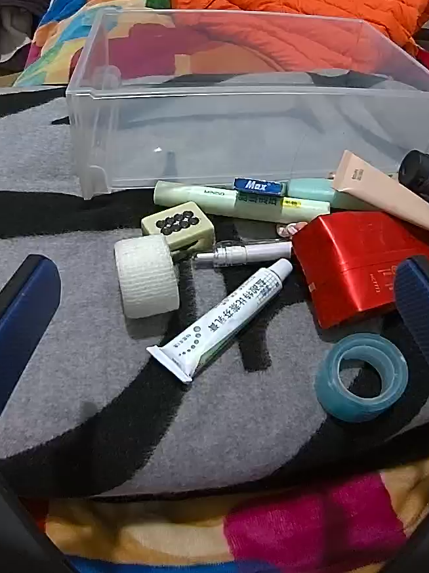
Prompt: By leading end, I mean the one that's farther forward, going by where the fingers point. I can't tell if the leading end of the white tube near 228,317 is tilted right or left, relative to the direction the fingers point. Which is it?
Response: Right.

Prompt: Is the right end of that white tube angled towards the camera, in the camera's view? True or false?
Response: False.

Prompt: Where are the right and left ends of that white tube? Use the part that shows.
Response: 288,260 and 165,371

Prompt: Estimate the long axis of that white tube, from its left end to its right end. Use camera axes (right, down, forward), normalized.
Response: (0.70, -0.60, 0.38)

